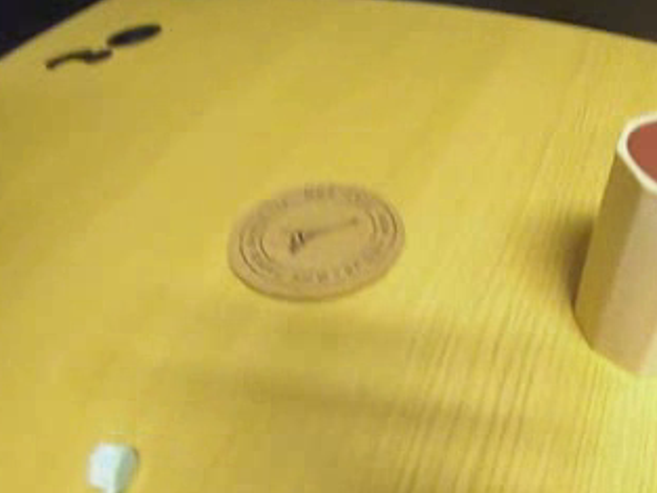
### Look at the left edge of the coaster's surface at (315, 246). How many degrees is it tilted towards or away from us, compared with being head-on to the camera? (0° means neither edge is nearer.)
9° away from us

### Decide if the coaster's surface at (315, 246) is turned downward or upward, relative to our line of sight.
upward

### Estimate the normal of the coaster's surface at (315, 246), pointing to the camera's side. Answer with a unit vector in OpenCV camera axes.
x=-0.10, y=-0.73, z=-0.68

